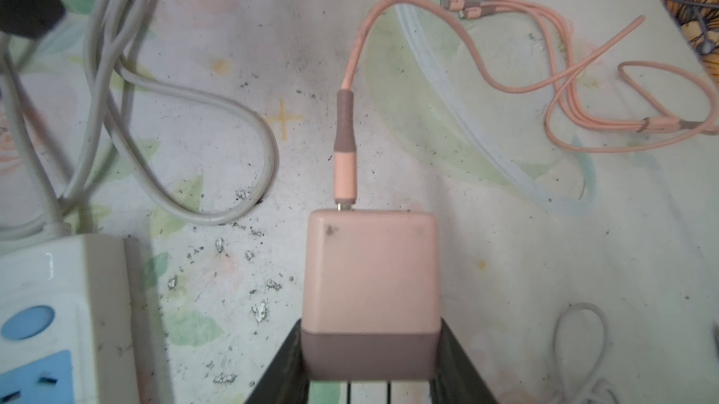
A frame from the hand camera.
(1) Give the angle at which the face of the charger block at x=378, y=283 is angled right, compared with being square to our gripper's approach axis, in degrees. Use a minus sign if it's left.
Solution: 2
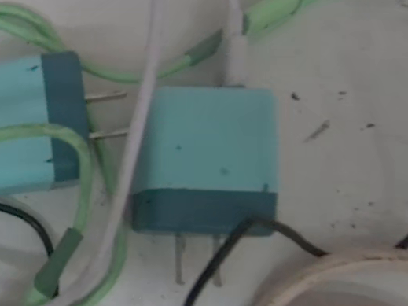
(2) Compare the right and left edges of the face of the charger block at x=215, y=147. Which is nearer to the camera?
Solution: Left
